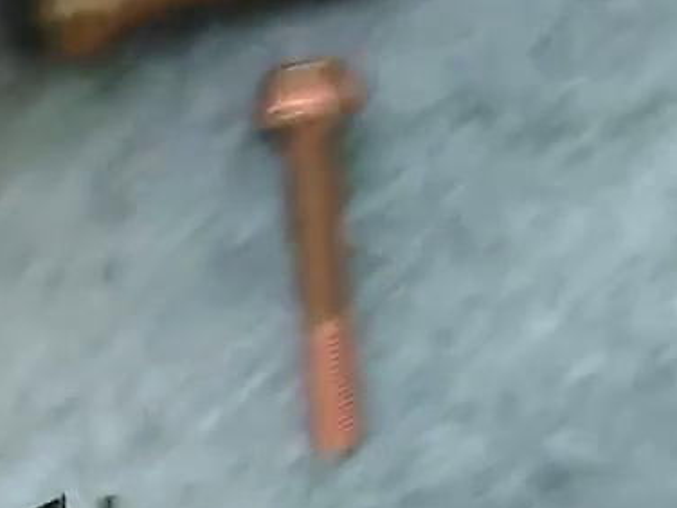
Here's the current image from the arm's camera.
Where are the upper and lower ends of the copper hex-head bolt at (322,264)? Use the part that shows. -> (303,60) and (340,454)
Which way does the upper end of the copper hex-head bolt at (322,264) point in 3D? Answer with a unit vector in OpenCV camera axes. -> x=-0.10, y=-0.96, z=-0.27
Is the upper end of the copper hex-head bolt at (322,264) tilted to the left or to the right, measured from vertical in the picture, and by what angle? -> to the left by 5 deg
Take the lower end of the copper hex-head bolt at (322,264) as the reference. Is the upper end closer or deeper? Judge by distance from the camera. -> closer
